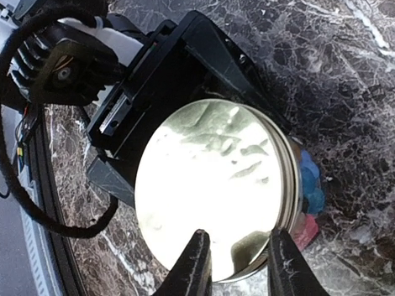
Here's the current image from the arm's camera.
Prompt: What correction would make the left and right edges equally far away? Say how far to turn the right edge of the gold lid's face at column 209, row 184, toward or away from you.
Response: turn it 36 deg away from me

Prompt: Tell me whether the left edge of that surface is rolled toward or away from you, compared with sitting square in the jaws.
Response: away

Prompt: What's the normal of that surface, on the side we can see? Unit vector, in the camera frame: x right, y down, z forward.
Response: [-0.61, -0.19, -0.77]

